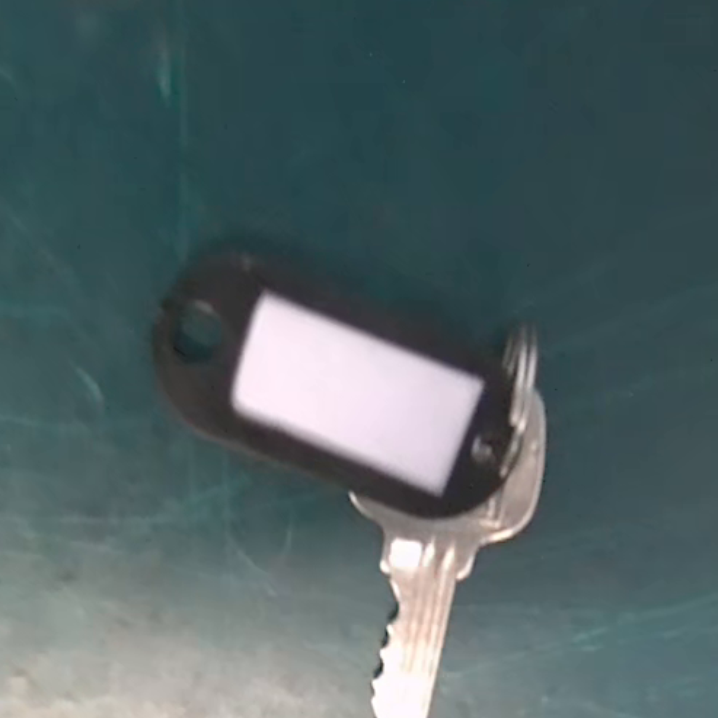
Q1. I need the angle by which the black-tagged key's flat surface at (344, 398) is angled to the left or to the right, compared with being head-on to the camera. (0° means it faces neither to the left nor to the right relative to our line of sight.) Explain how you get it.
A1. Normal (right, down, forward): [0.10, 0.04, -0.99]
Result: 5 degrees right

